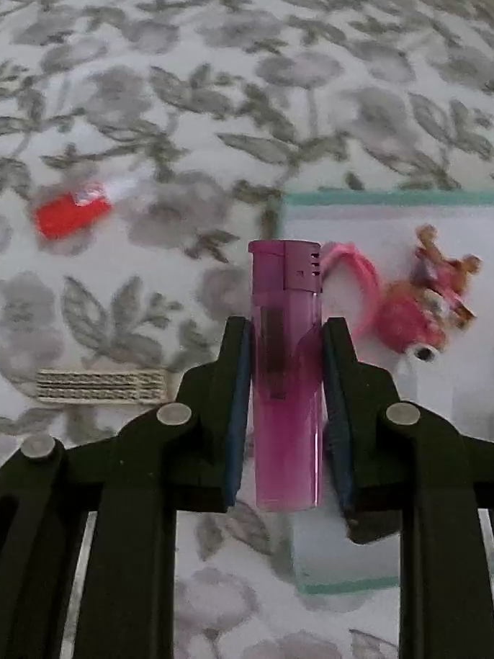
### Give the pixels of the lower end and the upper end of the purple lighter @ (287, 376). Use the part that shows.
(292, 510) and (282, 239)

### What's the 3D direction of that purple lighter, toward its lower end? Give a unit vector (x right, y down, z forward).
(0.04, 0.99, 0.14)

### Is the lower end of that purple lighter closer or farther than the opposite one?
Farther.

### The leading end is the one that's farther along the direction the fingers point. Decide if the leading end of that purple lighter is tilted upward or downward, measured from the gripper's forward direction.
Upward.

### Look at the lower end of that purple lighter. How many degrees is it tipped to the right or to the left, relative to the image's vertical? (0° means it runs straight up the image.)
To the right by 2 deg.

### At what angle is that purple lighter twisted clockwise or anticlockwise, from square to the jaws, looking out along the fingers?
Anticlockwise by 3 deg.

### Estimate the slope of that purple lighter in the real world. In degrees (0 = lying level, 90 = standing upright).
21 deg.

